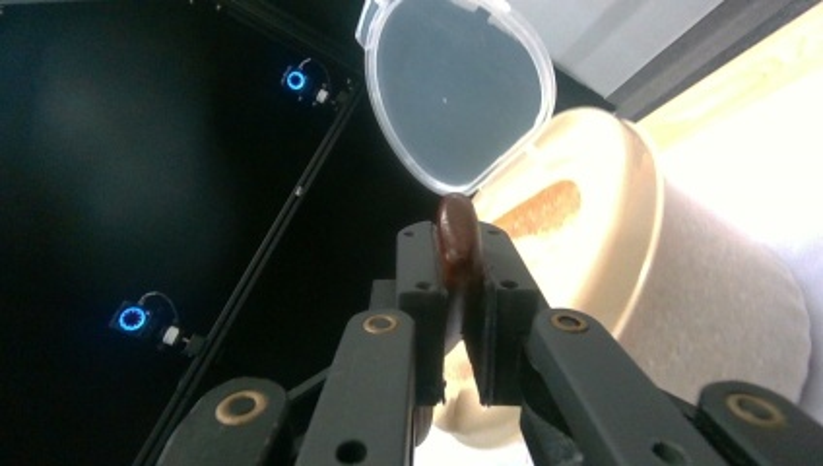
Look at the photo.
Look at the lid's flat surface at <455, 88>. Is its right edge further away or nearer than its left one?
nearer
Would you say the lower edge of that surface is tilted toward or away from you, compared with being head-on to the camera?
away
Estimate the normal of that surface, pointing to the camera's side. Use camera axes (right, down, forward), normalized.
[-0.66, 0.63, -0.41]
